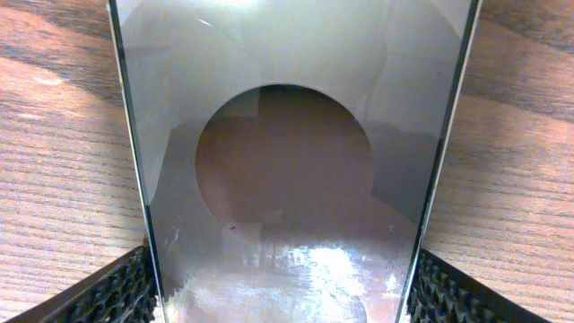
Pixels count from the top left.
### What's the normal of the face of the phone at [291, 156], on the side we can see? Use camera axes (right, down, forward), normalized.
[-0.03, 0.38, -0.93]

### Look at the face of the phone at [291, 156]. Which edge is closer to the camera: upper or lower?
Upper

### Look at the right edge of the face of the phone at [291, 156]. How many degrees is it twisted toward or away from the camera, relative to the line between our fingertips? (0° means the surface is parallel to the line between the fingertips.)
1 degree toward

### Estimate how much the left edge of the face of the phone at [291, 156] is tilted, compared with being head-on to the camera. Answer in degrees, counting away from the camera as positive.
1

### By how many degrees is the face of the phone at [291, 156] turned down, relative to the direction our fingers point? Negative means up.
-4

